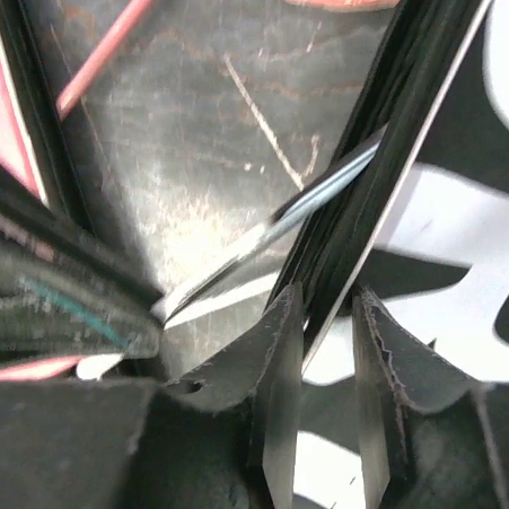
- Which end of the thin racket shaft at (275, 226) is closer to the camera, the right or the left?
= Right.
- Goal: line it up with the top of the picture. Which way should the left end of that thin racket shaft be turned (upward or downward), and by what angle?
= Turn it up by 38°.
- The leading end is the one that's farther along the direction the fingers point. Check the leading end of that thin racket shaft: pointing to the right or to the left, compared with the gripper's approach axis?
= Right.
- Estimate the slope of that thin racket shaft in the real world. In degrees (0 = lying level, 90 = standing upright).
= 2°.
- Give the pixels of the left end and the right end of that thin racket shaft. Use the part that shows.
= (158, 318) and (389, 137)
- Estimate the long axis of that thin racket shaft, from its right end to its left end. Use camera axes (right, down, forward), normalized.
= (-0.73, 0.57, 0.37)
